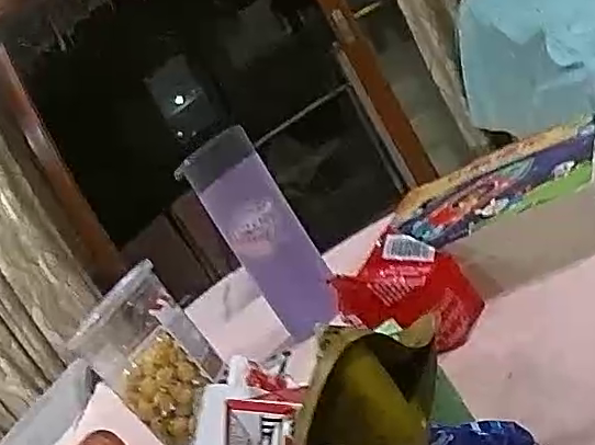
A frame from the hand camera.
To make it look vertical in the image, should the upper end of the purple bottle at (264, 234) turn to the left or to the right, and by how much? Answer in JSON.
{"turn": "right", "degrees": 31}
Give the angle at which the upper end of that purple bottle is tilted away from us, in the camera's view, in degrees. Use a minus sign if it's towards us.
-3
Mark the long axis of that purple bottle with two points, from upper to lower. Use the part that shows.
(210, 139) and (322, 327)
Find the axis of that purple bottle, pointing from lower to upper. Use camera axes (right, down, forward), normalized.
(-0.54, -0.84, -0.06)
